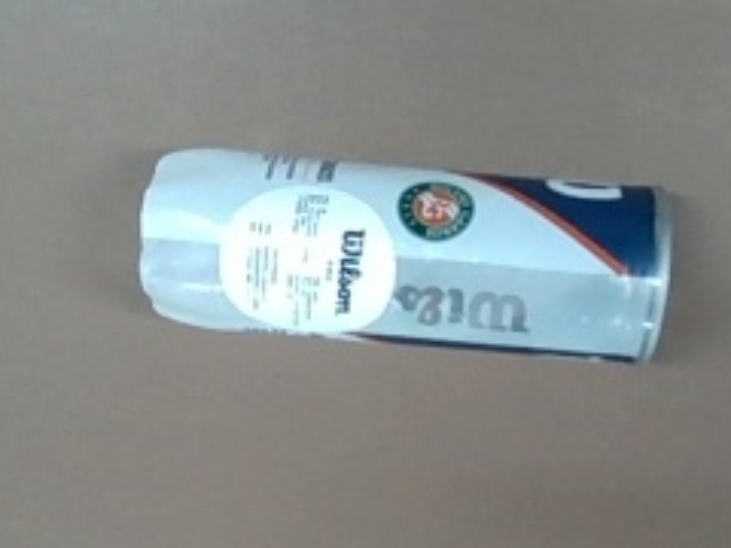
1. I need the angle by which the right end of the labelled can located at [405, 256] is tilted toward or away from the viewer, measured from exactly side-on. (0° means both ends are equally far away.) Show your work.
Ends: right [667, 285]; left [140, 227]
Axis, left to right (right, down, forward): [0.99, 0.11, -0.07]
Result: toward the viewer by 2°
